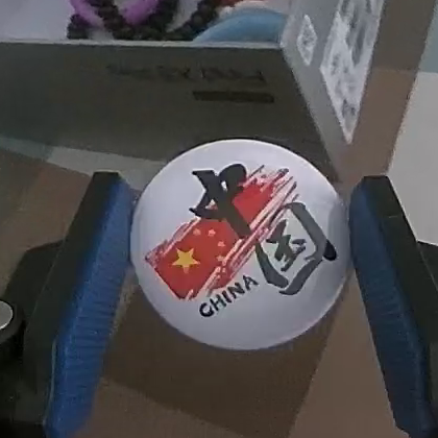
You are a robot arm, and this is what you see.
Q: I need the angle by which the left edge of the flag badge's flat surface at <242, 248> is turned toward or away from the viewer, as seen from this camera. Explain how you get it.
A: Normal (right, down, forward): (-0.04, -0.21, -0.98)
Result: 0 degrees
